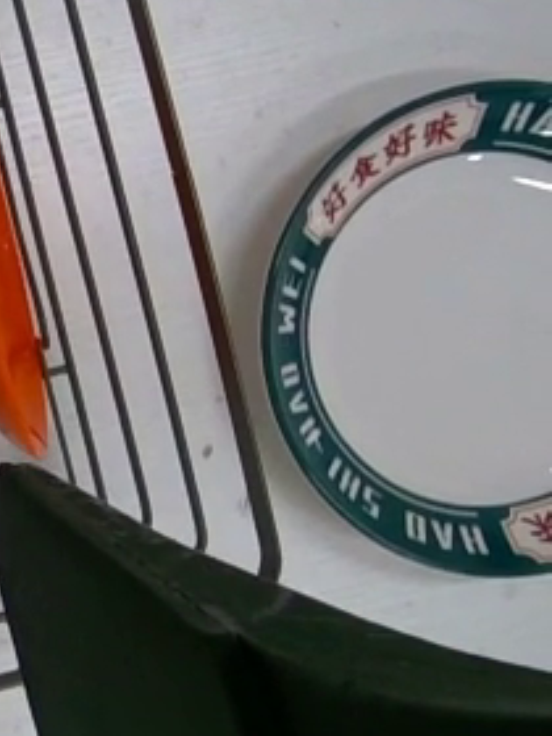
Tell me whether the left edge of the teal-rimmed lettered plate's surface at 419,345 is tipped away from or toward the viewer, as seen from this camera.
toward the viewer
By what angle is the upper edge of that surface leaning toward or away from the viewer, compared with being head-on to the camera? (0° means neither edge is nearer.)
0°
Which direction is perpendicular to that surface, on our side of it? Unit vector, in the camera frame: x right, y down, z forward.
x=0.48, y=0.02, z=-0.88
